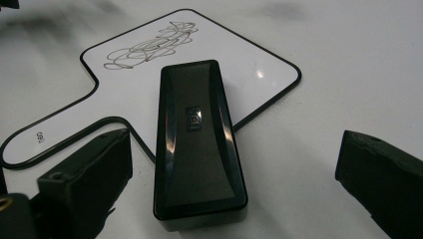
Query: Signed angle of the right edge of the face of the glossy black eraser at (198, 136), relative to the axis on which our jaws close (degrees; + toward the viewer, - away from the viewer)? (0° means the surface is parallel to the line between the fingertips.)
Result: 6
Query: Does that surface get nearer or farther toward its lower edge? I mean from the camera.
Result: Nearer
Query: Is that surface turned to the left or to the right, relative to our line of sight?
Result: To the left
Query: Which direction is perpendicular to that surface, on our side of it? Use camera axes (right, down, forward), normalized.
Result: x=-0.10, y=-0.60, z=-0.80
